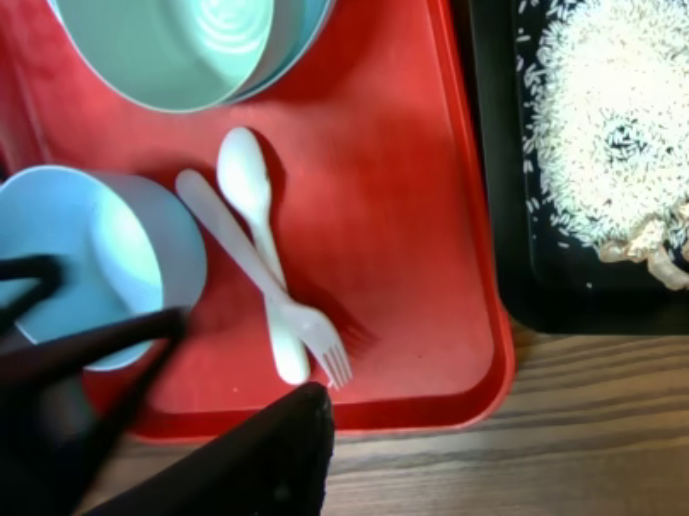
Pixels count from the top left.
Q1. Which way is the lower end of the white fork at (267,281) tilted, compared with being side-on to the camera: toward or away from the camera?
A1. Toward the camera

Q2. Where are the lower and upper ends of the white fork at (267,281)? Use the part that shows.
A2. (352,379) and (176,176)

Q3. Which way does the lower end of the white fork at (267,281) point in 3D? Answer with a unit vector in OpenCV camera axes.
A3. (0.63, 0.76, -0.14)

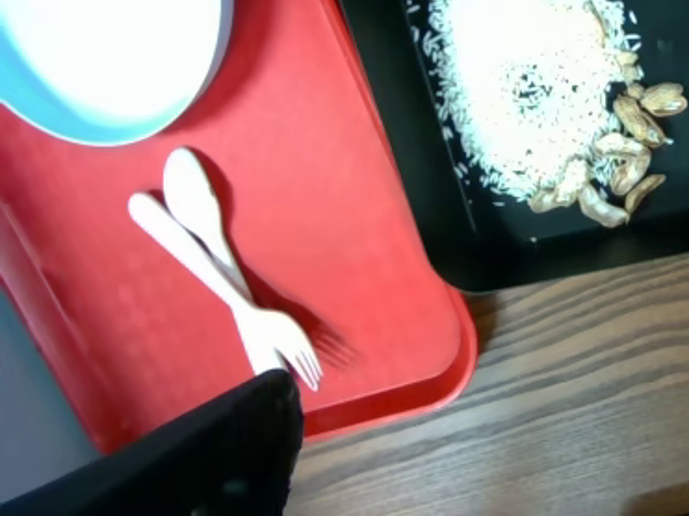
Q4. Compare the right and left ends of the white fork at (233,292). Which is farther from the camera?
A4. The left end

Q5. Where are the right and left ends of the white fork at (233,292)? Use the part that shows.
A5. (327,377) and (128,198)

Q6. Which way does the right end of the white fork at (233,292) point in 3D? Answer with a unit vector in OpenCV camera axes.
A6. (0.71, 0.68, -0.21)

